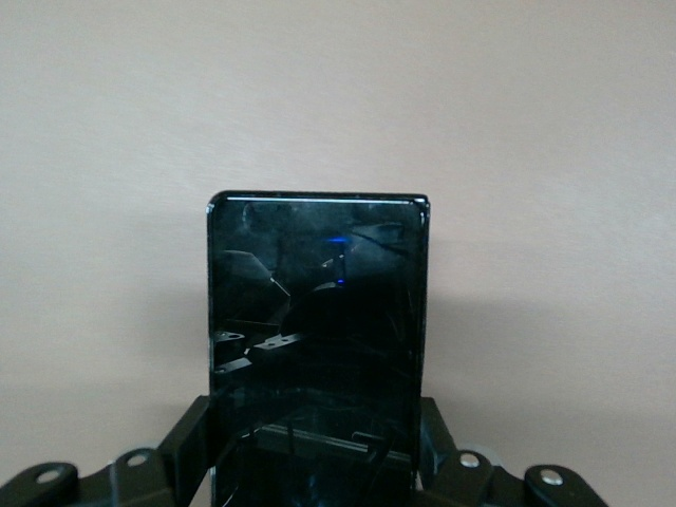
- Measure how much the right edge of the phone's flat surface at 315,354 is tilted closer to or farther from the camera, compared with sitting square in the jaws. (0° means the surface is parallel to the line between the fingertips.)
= closer to the camera by 2°
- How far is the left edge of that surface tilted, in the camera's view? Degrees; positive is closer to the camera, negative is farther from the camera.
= -5
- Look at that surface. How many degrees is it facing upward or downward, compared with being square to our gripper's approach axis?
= 0°
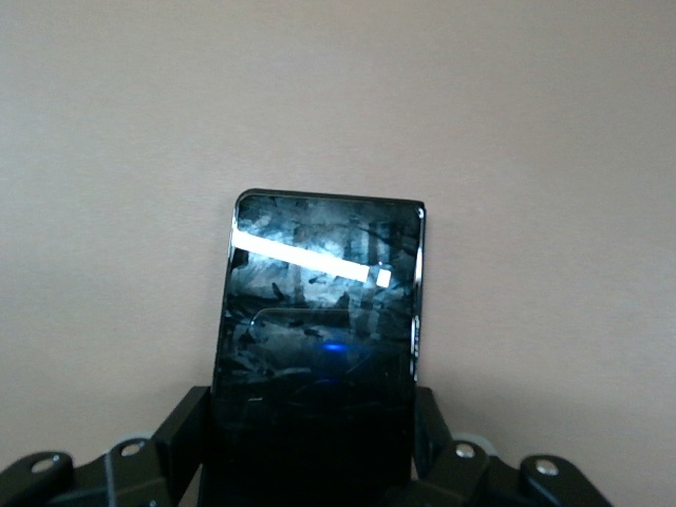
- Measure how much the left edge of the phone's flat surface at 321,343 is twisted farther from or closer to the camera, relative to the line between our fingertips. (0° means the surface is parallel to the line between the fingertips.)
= farther from the camera by 1°
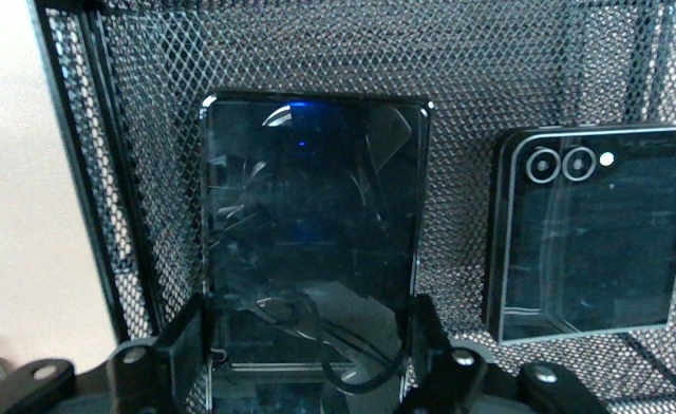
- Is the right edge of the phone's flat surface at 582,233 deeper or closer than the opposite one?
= deeper
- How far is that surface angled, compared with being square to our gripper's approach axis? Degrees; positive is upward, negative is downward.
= -8
